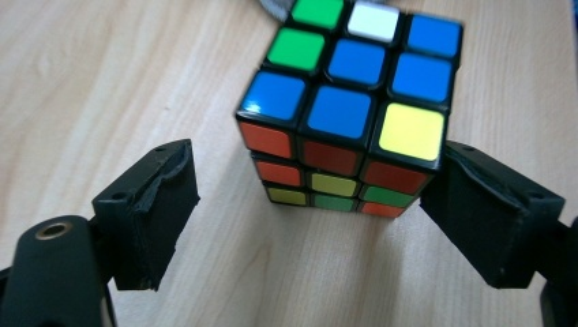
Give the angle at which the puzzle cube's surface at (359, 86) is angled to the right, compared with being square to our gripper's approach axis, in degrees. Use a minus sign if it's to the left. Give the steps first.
Normal (right, down, forward): (0.03, -0.36, -0.93)
Fingers: (0.00, -0.32, 0.95)
Result: 2
